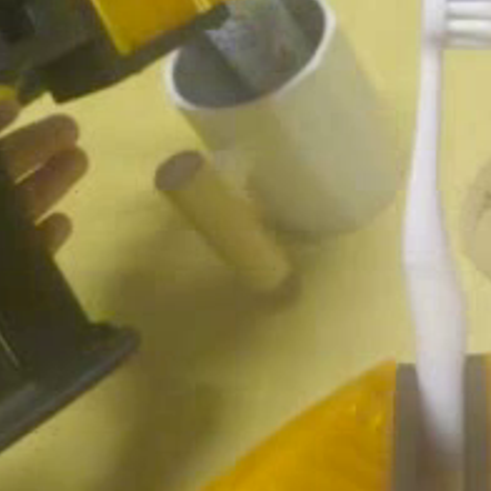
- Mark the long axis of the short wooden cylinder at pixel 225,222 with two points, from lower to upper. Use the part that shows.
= 282,285 and 170,157
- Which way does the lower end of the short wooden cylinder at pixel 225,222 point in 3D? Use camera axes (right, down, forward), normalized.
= x=0.40, y=0.52, z=0.76
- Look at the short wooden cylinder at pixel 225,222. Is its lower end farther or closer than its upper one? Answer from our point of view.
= farther
